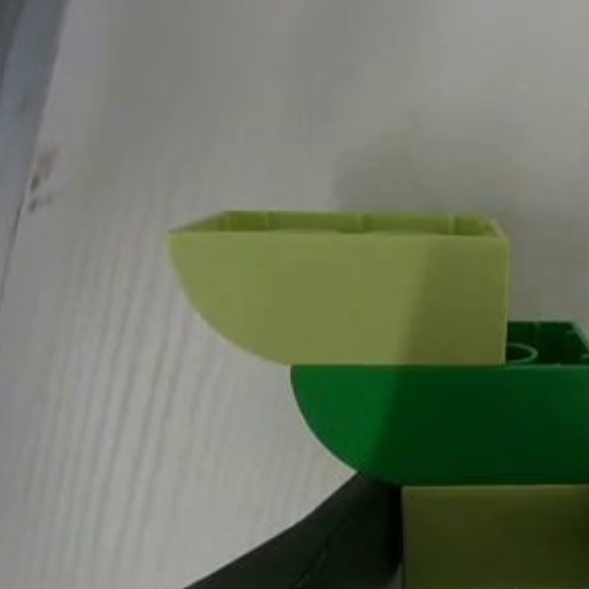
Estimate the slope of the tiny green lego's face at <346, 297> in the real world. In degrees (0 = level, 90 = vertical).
9 degrees
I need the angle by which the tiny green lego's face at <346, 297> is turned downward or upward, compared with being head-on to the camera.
down by 14 degrees
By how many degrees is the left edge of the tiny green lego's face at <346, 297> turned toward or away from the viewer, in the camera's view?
away by 8 degrees
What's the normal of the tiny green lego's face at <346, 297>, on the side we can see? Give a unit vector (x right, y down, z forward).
(-0.19, 0.23, -0.95)
